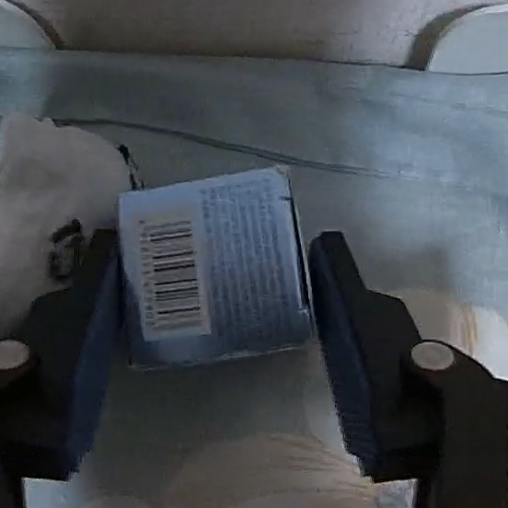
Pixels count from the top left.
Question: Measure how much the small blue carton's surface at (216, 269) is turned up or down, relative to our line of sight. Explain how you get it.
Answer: Normal (right, down, forward): [-0.08, -0.10, -0.99]
Result: up by 4°

